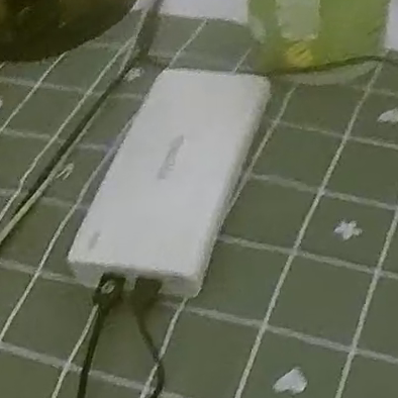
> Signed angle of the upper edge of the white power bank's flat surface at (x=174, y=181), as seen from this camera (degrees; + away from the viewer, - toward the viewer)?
43
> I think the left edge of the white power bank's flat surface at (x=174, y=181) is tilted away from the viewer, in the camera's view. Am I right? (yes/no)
yes
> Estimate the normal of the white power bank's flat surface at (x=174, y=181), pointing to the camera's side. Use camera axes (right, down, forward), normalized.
(-0.13, -0.66, -0.74)
